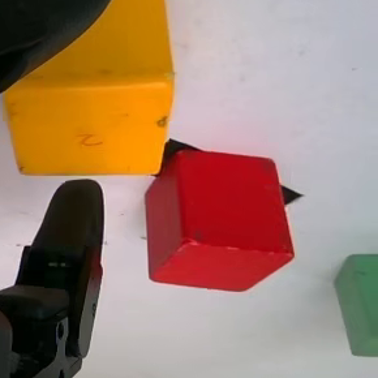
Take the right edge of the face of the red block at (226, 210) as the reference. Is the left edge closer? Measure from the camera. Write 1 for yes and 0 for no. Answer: 1
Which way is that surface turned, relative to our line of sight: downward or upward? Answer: up
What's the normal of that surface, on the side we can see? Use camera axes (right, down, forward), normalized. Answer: (0.36, -0.48, -0.80)
